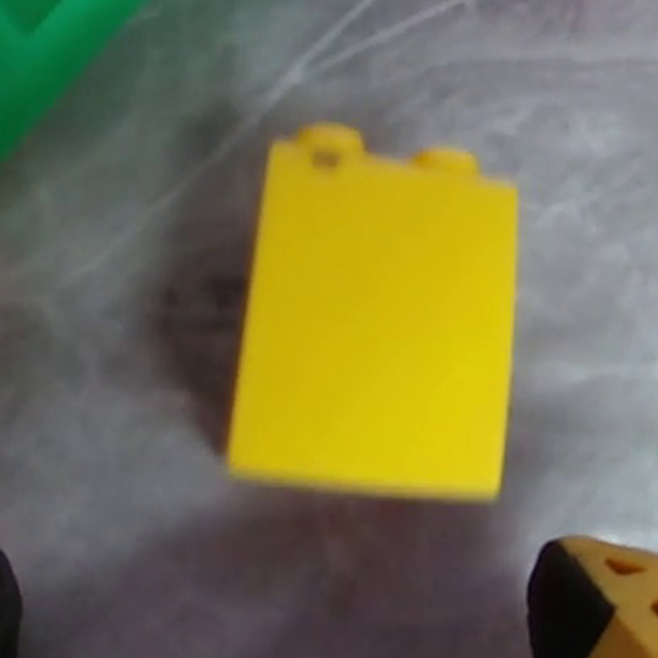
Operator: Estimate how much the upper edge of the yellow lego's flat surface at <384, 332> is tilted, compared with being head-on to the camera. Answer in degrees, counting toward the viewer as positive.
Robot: -7
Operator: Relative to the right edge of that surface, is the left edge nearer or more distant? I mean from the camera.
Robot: nearer
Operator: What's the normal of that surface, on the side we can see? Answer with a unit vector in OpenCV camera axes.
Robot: (0.15, -0.12, -0.98)
